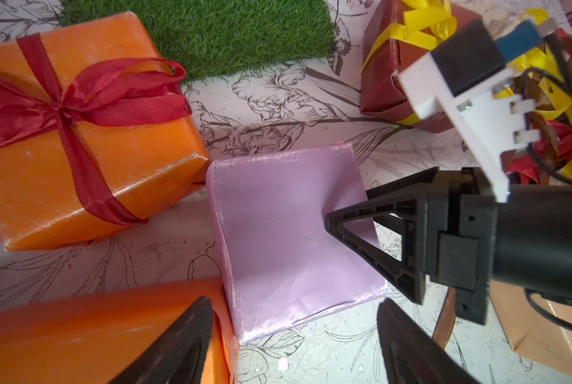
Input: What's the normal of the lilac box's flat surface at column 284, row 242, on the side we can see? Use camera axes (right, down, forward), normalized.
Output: x=0.18, y=-0.17, z=-0.97
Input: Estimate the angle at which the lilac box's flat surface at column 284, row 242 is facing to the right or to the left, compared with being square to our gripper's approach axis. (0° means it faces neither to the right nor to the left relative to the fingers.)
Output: To the right by 17°
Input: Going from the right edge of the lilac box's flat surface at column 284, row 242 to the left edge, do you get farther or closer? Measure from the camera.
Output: Closer
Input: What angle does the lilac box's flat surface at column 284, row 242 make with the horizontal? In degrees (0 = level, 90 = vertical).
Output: 2°
